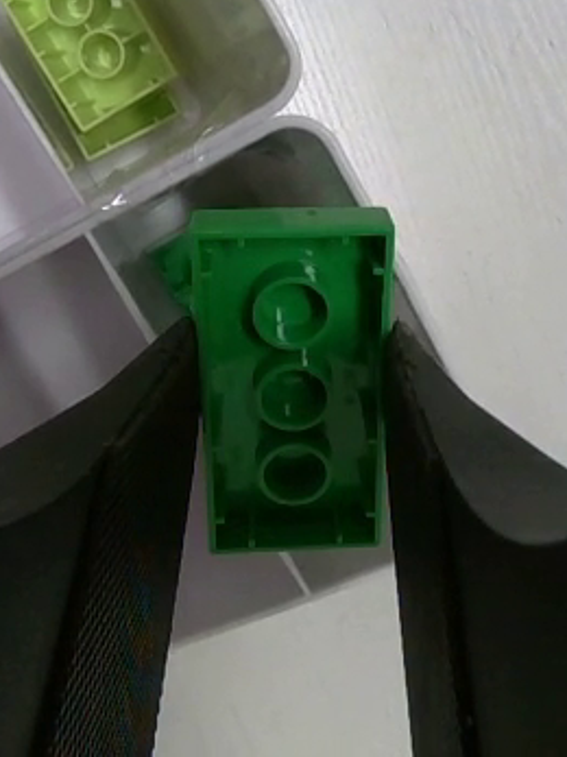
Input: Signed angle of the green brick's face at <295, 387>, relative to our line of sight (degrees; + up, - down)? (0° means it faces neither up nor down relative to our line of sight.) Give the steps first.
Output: Normal (right, down, forward): (0.05, 0.50, -0.87)
Result: -31
